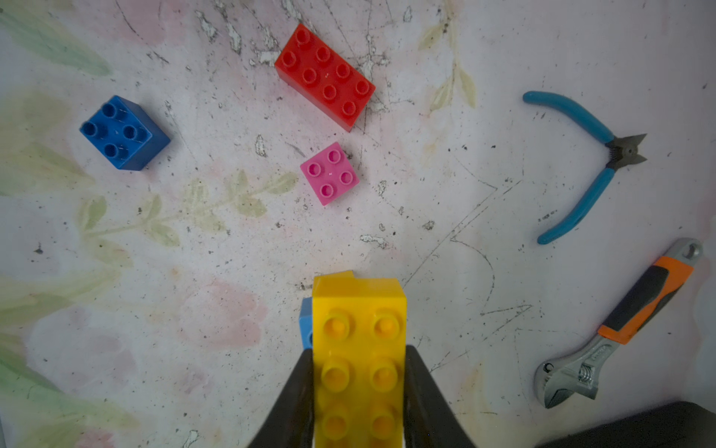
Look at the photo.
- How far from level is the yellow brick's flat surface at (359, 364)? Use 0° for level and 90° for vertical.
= 7°
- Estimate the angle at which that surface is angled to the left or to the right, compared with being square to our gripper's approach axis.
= 3° to the right
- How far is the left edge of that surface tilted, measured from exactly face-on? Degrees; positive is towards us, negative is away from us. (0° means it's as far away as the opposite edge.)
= 4
